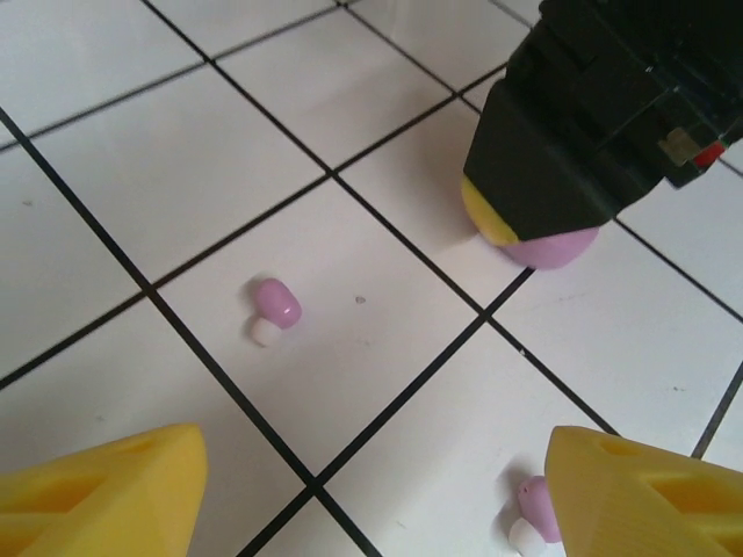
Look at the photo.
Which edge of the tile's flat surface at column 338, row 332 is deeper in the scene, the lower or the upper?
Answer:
The upper edge.
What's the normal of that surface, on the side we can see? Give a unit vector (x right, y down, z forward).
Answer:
(0.16, -0.47, -0.87)
